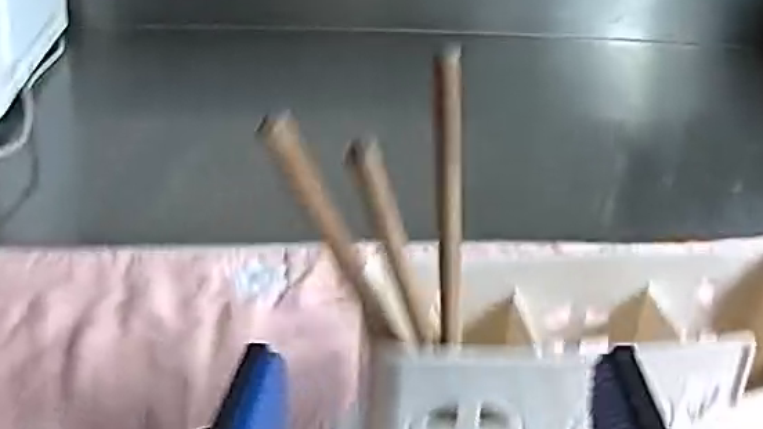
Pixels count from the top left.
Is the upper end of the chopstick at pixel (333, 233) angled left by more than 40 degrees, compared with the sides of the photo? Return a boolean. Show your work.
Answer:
Ends: upper (270, 116); lower (398, 350)
Result: false
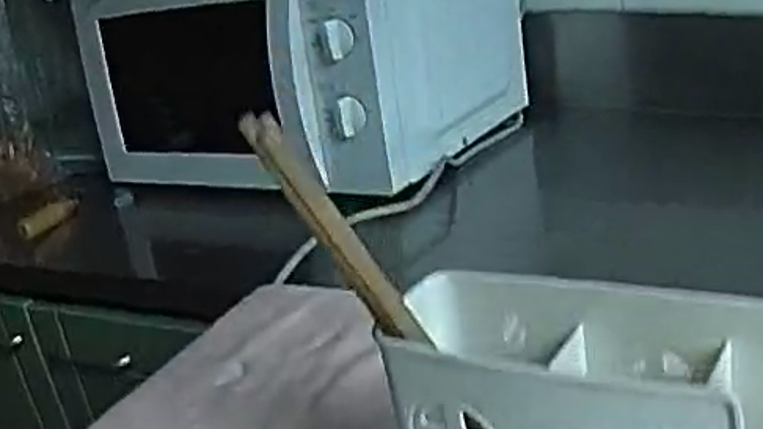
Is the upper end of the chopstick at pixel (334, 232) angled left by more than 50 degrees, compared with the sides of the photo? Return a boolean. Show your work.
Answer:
Ends: upper (249, 113); lower (422, 351)
Result: false
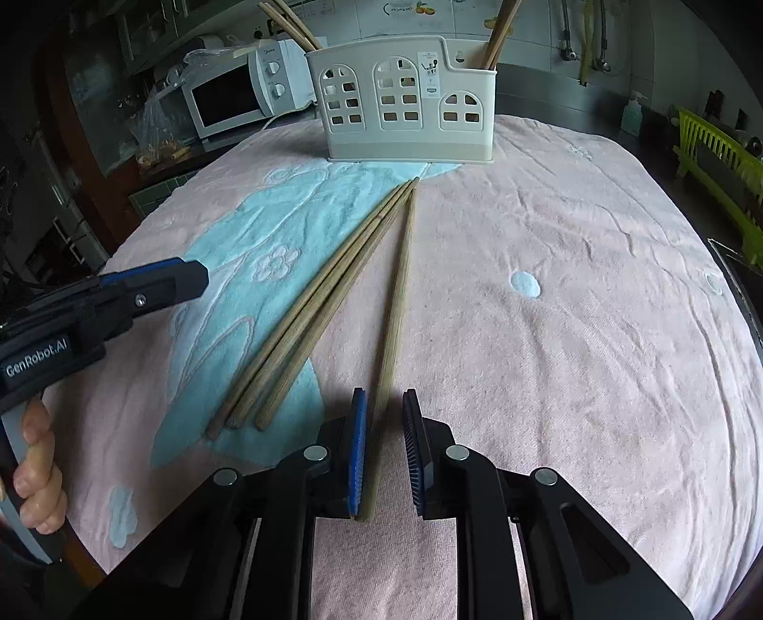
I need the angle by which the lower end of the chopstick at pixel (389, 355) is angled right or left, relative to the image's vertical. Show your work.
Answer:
Ends: lower (362, 521); upper (414, 188)
Result: 9 degrees left
